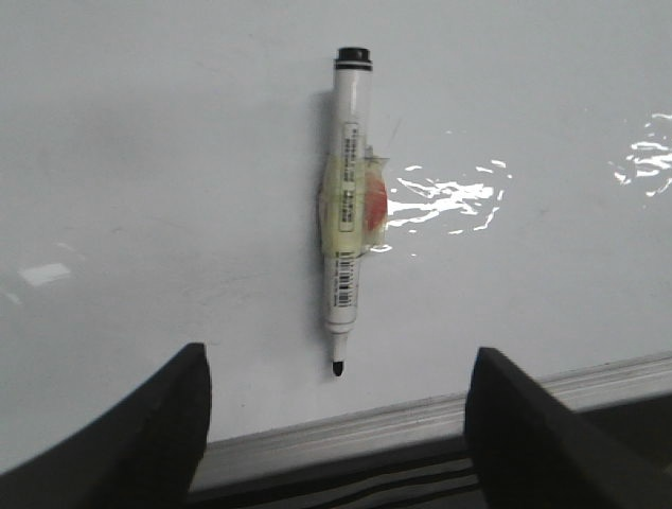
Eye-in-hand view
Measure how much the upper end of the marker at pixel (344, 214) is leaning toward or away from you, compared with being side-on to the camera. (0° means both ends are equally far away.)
8 degrees toward me
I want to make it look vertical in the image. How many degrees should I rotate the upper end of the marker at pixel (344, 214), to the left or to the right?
turn it 3 degrees to the left
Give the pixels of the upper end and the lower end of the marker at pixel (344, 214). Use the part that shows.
(354, 47) and (335, 375)
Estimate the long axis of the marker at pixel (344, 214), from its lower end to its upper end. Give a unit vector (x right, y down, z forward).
(0.05, -0.98, -0.20)
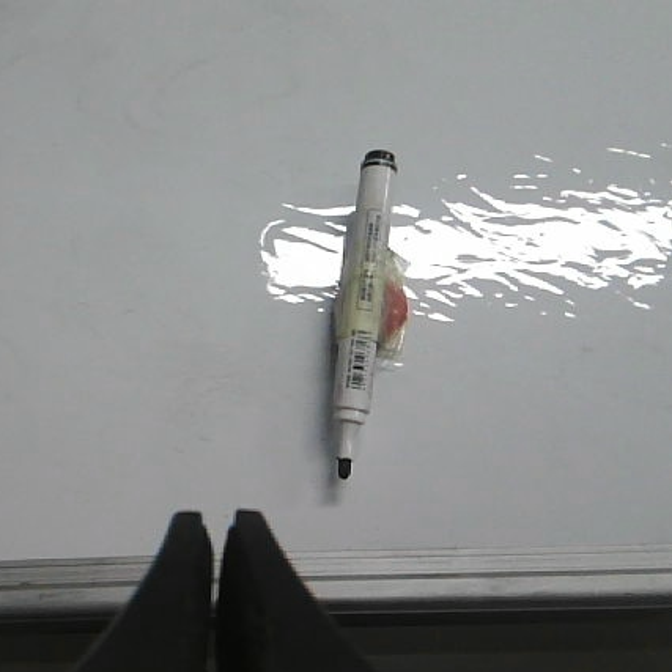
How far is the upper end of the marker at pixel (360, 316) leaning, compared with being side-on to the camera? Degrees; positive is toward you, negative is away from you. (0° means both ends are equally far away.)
-22
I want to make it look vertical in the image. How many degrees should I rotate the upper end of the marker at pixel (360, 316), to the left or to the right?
turn it 5 degrees to the left
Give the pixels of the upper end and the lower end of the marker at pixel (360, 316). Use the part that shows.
(376, 150) and (345, 478)
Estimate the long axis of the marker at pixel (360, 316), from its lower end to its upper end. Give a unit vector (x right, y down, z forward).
(0.09, -0.94, 0.34)
